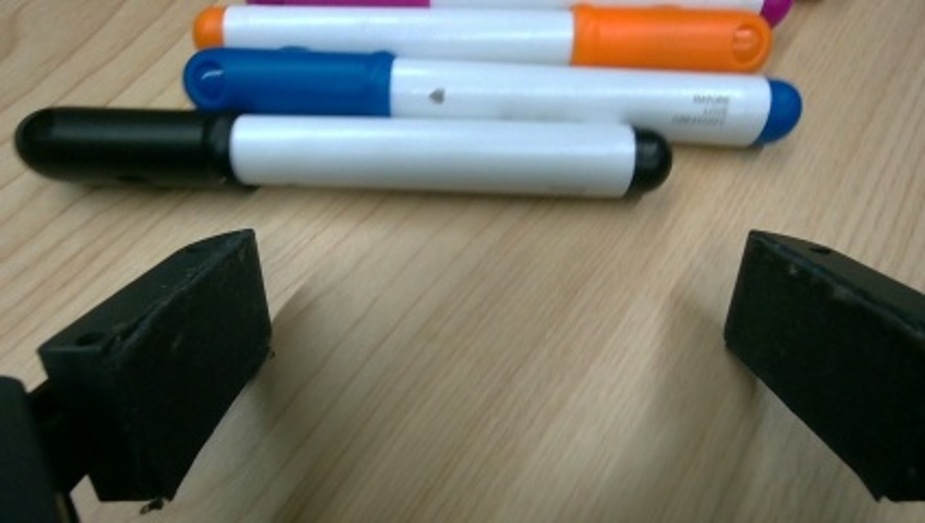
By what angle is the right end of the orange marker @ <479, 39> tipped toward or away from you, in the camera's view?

away from me by 2 degrees

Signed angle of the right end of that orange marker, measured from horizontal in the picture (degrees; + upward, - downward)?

-2

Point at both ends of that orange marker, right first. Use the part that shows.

<770, 49> and <193, 31>

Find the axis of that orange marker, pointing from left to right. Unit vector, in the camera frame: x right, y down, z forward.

[1.00, 0.03, 0.01]

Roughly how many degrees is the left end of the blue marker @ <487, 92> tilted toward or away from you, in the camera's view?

toward me by 5 degrees

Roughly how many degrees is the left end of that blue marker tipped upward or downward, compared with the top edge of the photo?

upward by 4 degrees

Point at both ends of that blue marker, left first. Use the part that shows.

<184, 74> and <800, 114>

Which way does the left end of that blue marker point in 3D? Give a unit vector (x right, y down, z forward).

[-1.00, -0.05, -0.04]

